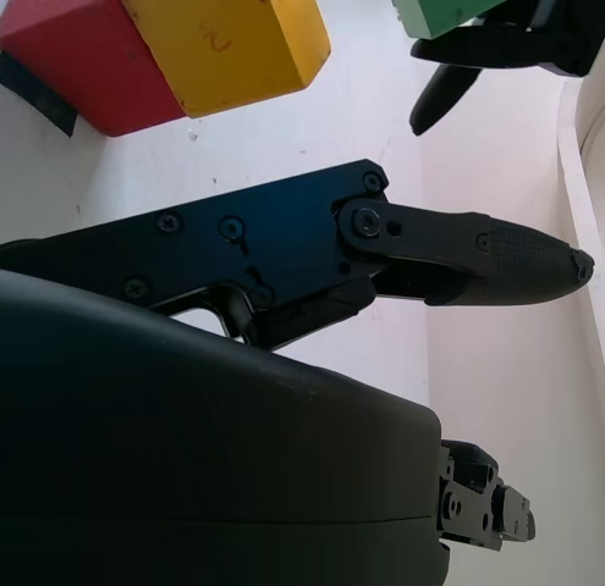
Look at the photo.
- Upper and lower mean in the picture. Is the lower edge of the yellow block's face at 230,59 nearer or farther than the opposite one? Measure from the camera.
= farther
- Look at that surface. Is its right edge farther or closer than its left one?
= closer
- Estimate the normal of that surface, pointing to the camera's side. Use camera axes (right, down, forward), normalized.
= x=-0.20, y=0.76, z=-0.61
